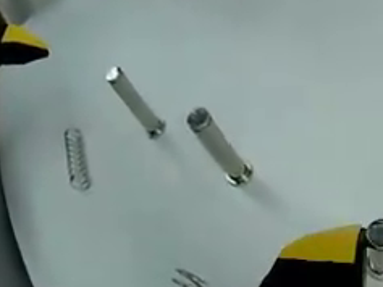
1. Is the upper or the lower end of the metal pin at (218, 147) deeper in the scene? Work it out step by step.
Ends: lower (246, 182); upper (192, 111)
Axis, upper to lower (right, down, forward): (0.44, 0.51, 0.74)
Result: The lower end.
